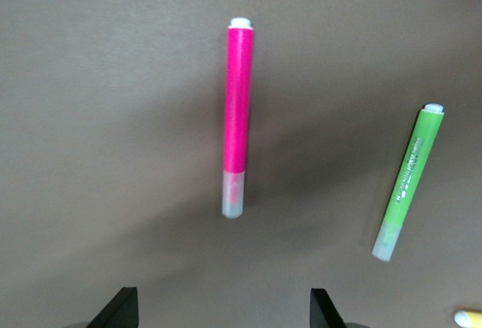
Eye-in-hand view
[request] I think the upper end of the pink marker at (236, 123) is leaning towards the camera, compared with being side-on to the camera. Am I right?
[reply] Yes
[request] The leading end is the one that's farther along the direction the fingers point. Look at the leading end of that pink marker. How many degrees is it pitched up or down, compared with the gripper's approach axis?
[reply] Down by 71°
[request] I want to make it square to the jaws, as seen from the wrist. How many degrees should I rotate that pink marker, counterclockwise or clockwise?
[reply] Turn it counterclockwise by 4°
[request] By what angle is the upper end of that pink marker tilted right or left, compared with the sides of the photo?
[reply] Right by 2°
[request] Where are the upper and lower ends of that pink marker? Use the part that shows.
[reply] (240, 17) and (232, 217)
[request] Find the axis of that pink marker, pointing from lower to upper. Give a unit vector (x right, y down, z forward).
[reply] [0.04, -0.94, -0.34]
